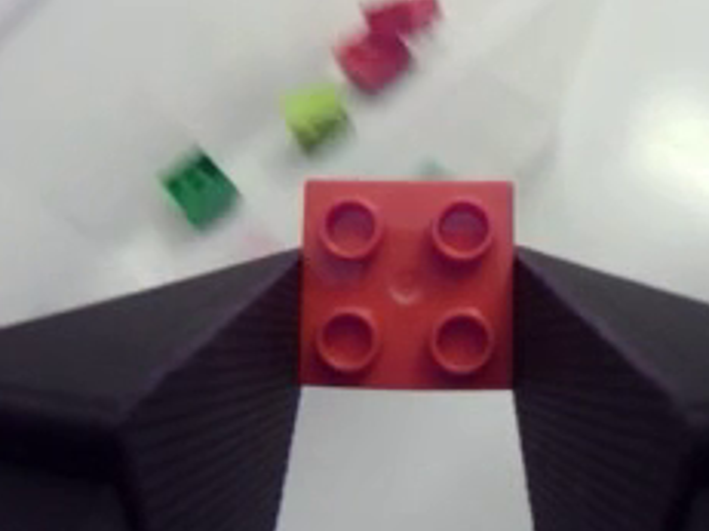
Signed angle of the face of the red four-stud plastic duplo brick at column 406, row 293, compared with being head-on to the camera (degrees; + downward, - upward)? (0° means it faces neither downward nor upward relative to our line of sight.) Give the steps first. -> Normal (right, down, forward): [-0.11, -0.06, -0.99]
Result: -1
